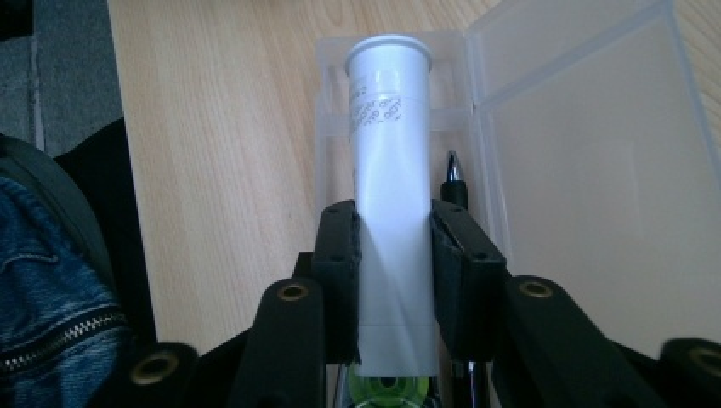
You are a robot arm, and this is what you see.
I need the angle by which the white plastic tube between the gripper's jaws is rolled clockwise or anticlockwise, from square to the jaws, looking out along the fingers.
3 degrees anticlockwise
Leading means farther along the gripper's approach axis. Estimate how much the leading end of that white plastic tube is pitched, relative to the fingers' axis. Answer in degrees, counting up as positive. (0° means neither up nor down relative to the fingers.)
61
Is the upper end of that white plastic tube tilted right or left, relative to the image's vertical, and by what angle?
4 degrees left
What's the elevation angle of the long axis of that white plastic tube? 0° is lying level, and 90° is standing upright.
4 degrees
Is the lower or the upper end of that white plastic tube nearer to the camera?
the lower end
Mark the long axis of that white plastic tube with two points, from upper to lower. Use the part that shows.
(380, 36) and (402, 375)
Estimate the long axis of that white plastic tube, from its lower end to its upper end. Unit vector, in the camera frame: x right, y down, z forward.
(-0.05, -0.98, 0.19)
